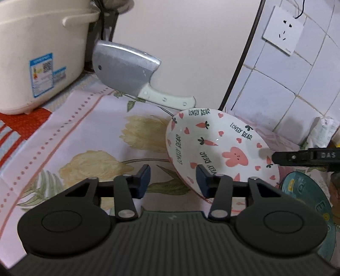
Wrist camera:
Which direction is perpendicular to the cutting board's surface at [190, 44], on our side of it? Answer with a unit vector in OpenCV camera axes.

[-0.16, 0.53, -0.83]

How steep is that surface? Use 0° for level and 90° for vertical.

79°

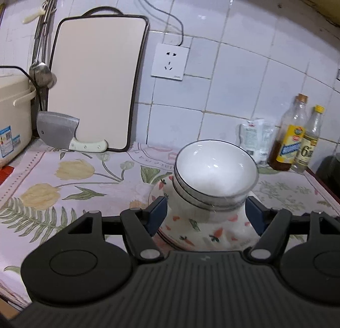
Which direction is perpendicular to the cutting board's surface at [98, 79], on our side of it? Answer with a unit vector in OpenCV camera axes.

[0.03, 0.38, -0.92]

